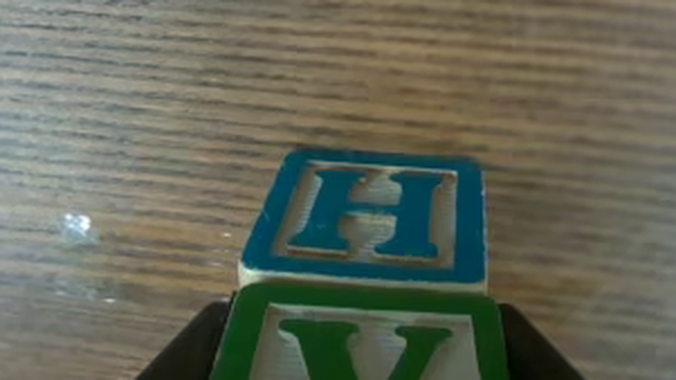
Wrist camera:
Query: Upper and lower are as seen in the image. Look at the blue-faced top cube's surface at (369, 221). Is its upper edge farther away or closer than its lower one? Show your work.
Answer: Normal (right, down, forward): [-0.02, -0.86, -0.51]
Result: Farther away
